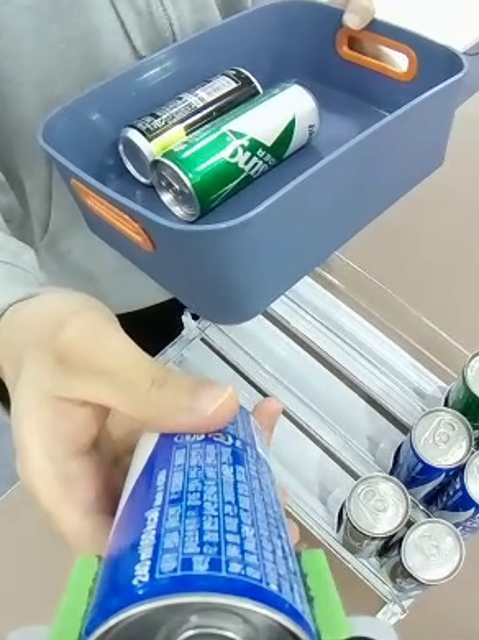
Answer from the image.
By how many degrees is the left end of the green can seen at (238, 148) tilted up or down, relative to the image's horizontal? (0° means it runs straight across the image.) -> Down by 36 deg
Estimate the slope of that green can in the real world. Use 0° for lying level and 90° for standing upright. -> 1 deg
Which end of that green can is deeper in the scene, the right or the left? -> Right
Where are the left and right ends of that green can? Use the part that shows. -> (165, 203) and (312, 96)
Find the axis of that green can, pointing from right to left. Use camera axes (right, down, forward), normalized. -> [-0.70, 0.63, -0.33]
